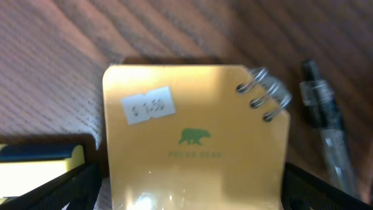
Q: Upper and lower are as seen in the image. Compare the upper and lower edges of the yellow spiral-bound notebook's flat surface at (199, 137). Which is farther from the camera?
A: lower
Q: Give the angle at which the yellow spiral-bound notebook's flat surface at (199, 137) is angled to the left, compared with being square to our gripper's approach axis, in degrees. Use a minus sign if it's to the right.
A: 0
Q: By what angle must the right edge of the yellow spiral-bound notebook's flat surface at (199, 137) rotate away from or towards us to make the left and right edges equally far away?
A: turn it towards us by 4°
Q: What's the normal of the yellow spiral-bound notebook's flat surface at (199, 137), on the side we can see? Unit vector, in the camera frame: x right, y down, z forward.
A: (0.00, 0.13, -0.99)
